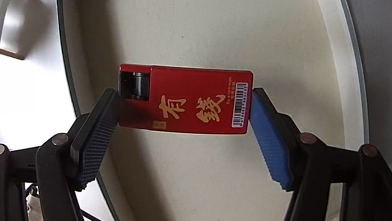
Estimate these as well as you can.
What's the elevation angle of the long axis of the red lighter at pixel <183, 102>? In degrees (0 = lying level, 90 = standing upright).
4°
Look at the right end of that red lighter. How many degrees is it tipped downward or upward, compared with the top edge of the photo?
5° downward
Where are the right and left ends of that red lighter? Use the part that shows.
<252, 105> and <115, 94>
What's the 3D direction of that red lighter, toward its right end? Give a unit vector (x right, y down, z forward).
[1.00, 0.07, 0.04]
